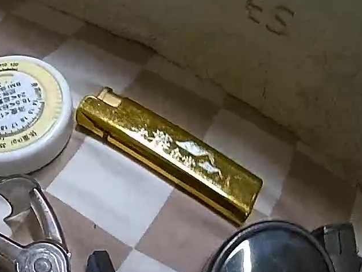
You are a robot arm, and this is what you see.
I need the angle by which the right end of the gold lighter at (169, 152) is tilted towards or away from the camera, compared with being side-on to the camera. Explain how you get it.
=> Ends: right (252, 209); left (82, 99)
Axis, left to right (right, down, forward): [0.85, 0.52, -0.06]
Result: towards by 4°
